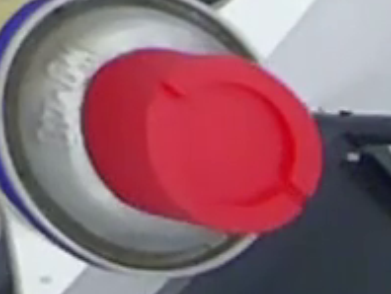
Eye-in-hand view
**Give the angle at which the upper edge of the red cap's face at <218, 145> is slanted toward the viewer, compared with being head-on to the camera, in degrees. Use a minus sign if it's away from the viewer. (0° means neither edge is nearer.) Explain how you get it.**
Normal (right, down, forward): (0.48, 0.08, -0.88)
Result: 5

